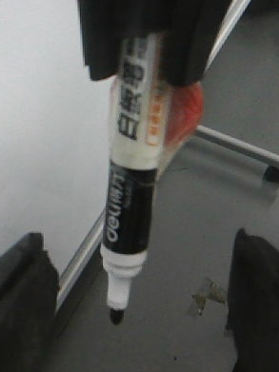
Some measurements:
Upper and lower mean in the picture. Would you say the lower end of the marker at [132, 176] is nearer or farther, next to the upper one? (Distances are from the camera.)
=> farther
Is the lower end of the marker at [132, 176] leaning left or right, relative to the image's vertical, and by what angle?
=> 5° left
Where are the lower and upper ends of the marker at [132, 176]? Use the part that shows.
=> [118, 324] and [145, 32]
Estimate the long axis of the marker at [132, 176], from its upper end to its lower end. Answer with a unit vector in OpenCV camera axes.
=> (-0.09, 0.93, 0.35)
